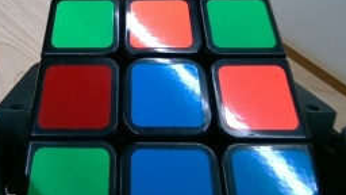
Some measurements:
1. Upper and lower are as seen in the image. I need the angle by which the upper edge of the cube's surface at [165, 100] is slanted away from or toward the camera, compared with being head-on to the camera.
24 degrees away
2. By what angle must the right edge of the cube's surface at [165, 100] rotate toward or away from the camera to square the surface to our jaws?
turn it 1 degree away from the camera
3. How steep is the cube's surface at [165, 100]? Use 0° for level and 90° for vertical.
4 degrees
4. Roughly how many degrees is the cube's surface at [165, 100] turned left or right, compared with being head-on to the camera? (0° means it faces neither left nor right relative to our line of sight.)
7 degrees right
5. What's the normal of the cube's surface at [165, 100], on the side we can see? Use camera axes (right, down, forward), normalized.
(0.13, -0.41, -0.90)
